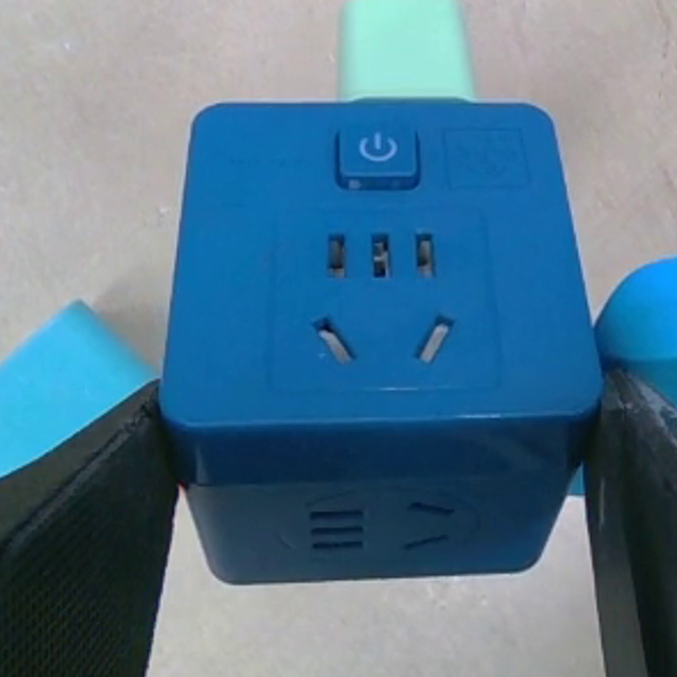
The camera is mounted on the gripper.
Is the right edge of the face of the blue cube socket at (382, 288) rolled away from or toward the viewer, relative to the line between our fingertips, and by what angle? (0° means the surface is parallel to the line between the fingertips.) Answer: 3° away from the viewer
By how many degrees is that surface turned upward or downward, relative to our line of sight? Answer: 35° upward
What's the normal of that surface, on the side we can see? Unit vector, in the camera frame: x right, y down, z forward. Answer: (-0.02, -0.54, -0.84)
